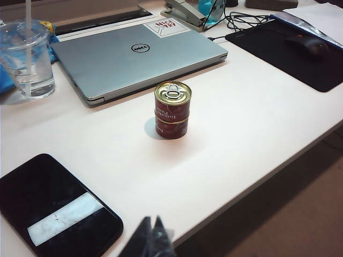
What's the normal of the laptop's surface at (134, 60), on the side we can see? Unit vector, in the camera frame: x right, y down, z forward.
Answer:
(0.03, -0.70, -0.71)
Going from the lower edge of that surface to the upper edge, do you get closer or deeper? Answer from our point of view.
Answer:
Deeper
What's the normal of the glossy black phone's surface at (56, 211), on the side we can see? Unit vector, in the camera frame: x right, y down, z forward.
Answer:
(0.04, -0.69, -0.72)
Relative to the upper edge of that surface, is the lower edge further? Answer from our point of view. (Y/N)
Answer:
N
